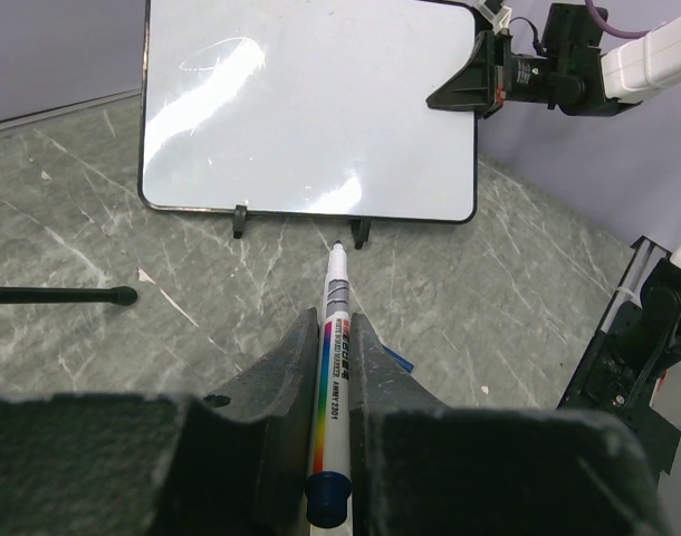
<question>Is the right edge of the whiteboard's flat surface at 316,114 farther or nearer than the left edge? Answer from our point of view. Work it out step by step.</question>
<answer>Normal (right, down, forward): [0.21, -0.05, -0.98]
Result: Farther.</answer>
